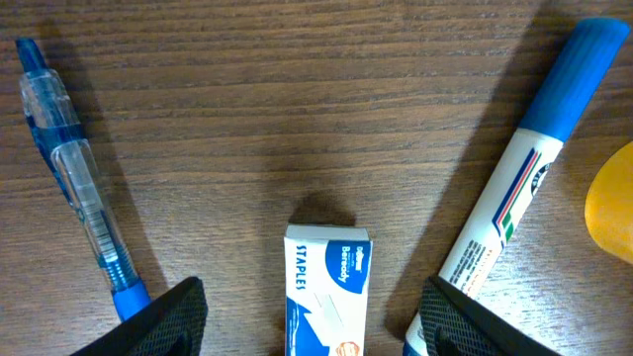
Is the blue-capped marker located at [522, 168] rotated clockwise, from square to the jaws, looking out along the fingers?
yes
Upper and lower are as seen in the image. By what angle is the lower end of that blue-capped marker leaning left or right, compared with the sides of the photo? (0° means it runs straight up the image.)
left by 31°
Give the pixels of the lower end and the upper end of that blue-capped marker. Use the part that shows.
[453, 285] and [611, 19]
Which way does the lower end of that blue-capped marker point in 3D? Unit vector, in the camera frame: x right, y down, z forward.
[-0.40, 0.89, 0.20]
